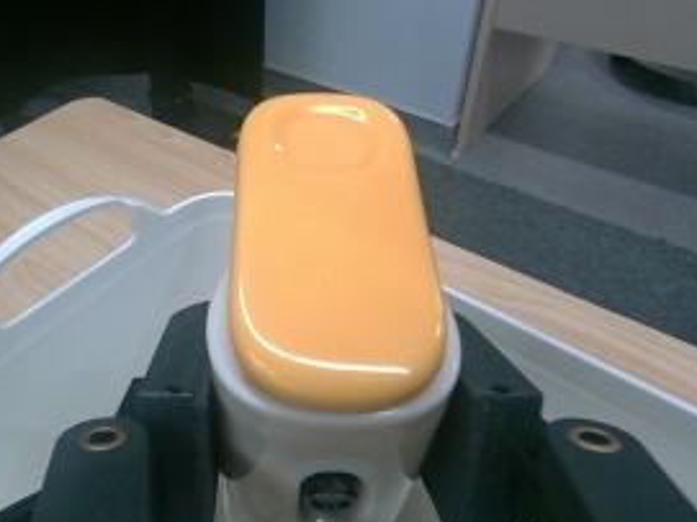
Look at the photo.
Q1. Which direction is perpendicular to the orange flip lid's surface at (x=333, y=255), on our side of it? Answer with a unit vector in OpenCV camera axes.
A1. (0.16, -0.62, -0.77)

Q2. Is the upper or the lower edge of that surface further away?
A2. upper

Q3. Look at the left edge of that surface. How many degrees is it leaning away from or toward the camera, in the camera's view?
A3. 10° toward

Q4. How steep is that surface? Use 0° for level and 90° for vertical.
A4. 10°

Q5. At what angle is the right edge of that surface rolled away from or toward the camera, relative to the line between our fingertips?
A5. 2° away

